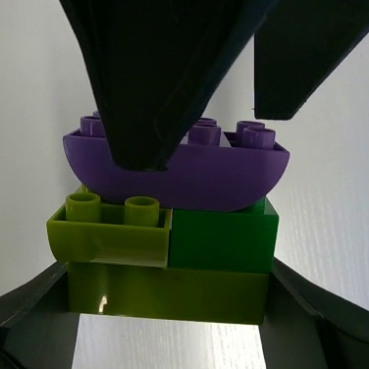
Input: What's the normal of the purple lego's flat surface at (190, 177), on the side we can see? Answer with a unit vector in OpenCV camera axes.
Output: [0.00, 0.31, -0.95]
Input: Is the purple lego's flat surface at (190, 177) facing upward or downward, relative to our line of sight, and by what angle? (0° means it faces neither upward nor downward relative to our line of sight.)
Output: 17° downward.
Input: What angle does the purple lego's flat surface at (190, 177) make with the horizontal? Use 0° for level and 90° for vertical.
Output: 19°.
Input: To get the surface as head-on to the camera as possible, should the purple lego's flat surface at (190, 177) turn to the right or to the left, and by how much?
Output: Turn it 1° to the left.
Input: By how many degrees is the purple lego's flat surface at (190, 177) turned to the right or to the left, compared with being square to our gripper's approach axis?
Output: 2° to the left.
